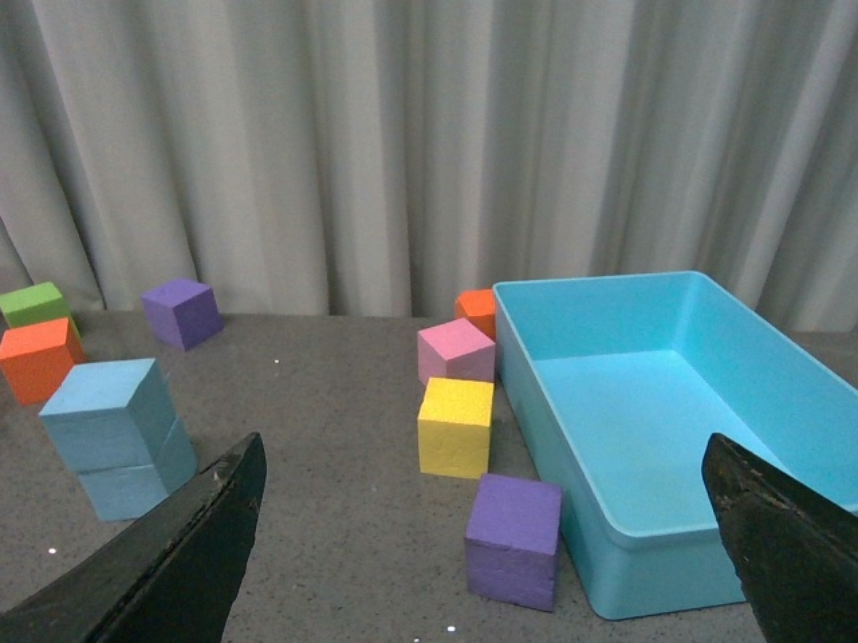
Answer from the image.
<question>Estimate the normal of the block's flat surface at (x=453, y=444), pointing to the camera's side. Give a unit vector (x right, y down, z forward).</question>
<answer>[-0.18, 0.54, -0.82]</answer>
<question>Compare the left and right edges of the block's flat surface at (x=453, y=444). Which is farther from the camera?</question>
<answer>the left edge</answer>
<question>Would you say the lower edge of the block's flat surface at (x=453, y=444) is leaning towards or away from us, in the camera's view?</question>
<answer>away from us</answer>
